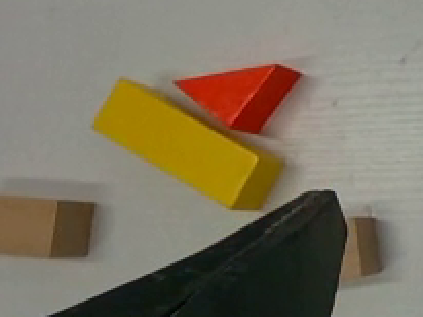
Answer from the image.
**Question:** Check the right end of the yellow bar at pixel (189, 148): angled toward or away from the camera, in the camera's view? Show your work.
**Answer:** Ends: right (269, 193); left (104, 100)
Axis, left to right (right, down, forward): (0.76, 0.46, -0.45)
Result: Toward the camera.

